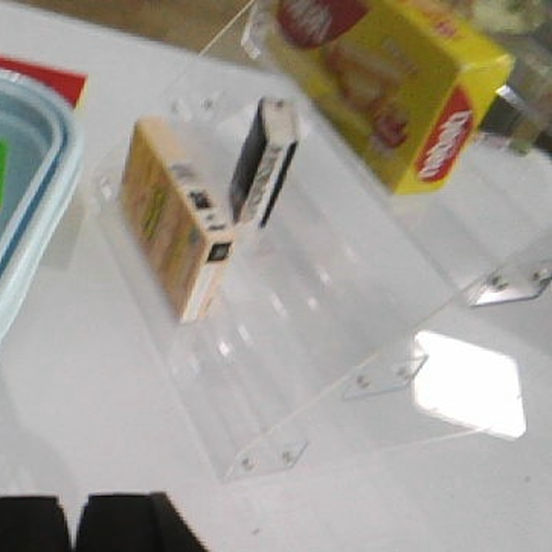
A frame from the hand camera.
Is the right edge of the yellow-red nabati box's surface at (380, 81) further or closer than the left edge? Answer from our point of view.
closer
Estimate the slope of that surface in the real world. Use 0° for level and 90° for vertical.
90°
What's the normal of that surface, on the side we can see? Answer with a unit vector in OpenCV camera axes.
(-0.82, 0.11, -0.55)
